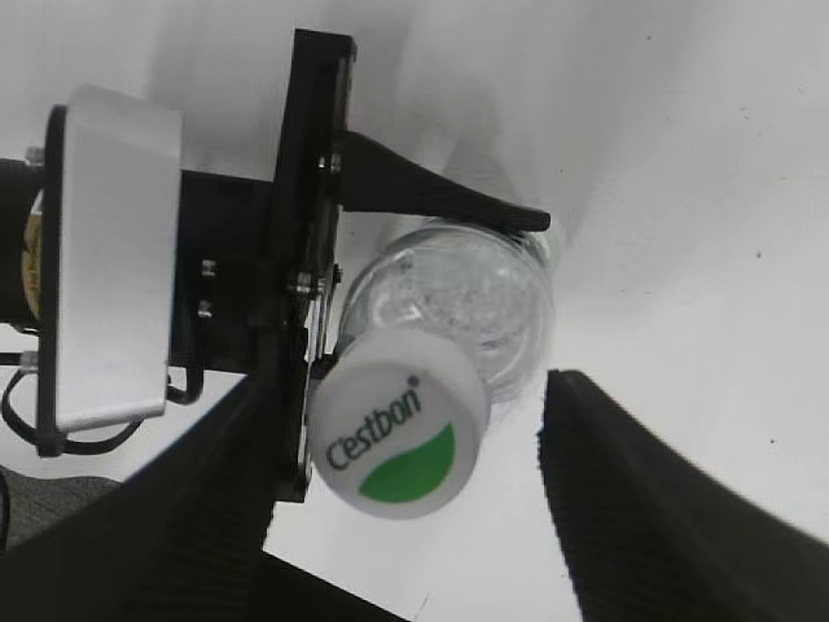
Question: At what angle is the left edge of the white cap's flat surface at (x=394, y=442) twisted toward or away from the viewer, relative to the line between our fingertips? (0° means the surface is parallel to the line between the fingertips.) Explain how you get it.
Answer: Normal (right, down, forward): (-0.09, 0.07, -0.99)
Line between the fingertips: (1.00, -0.01, 0.02)
Result: away by 7 deg

